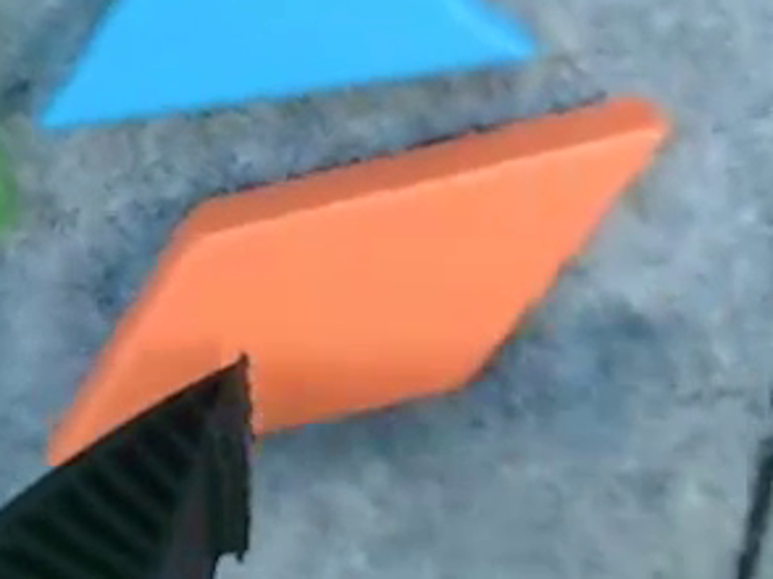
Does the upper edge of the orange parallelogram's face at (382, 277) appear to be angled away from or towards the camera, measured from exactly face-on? towards
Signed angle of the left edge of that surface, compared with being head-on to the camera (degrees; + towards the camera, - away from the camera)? 5
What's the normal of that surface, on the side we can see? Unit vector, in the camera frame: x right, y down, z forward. (0.08, 0.51, -0.86)
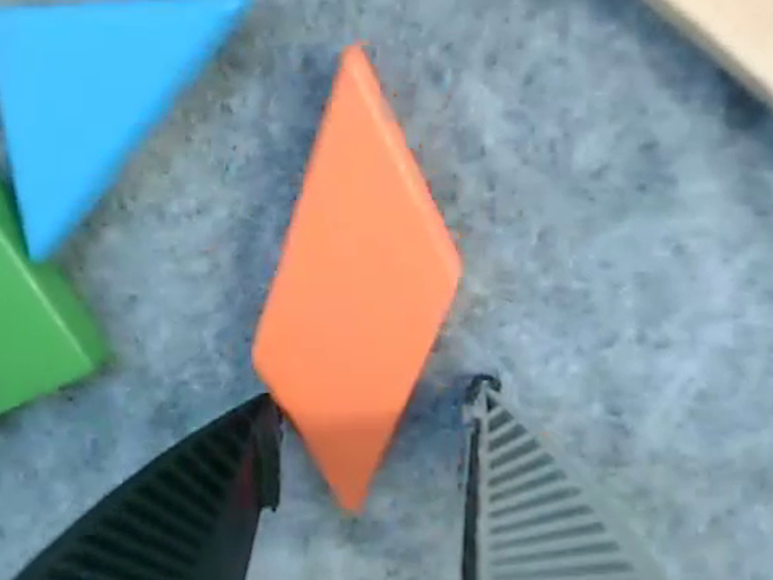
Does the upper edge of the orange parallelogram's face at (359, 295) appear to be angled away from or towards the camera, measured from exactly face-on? towards
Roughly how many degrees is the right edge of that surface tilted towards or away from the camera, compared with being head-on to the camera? towards by 8°
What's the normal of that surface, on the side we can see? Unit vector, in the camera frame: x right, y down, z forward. (-0.10, 0.43, -0.90)
